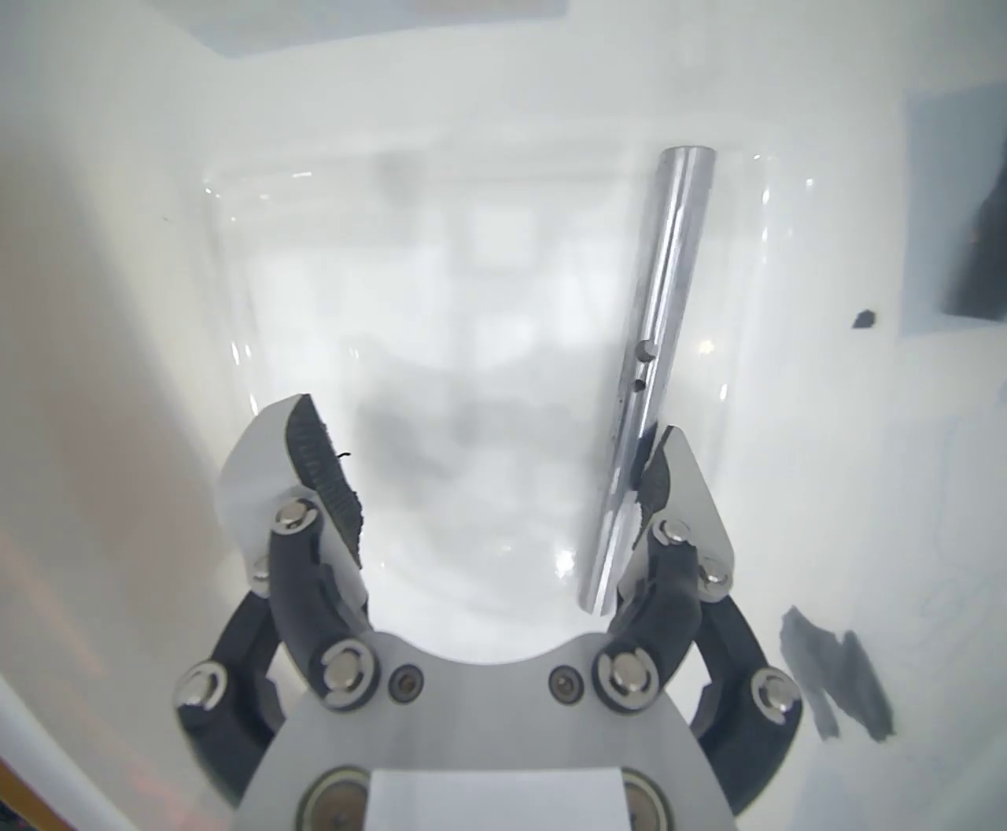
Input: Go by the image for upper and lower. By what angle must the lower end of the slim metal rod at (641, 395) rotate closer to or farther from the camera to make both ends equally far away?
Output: Turn it 21° closer to the camera.
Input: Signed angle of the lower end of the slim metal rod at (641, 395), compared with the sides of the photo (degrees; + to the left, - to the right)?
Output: 11
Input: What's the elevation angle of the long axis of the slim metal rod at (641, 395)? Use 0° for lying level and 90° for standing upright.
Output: 1°.
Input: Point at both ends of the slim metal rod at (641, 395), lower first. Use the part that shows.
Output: (595, 614) and (687, 146)
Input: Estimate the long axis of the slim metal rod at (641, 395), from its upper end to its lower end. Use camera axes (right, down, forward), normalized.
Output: (-0.06, 0.93, 0.36)
